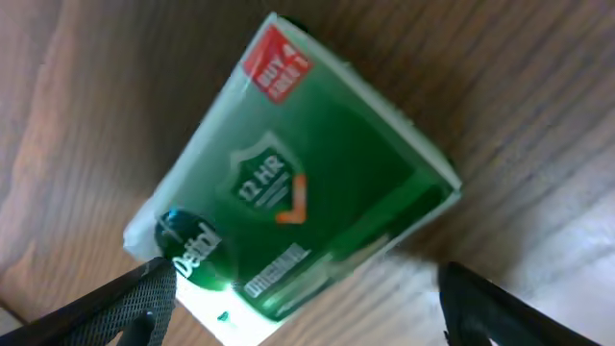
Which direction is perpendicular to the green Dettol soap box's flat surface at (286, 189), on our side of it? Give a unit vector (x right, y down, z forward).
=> (-0.24, 0.32, -0.92)
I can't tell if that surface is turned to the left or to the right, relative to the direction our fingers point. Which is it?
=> To the left.
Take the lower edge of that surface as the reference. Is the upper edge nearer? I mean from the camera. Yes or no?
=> Yes.
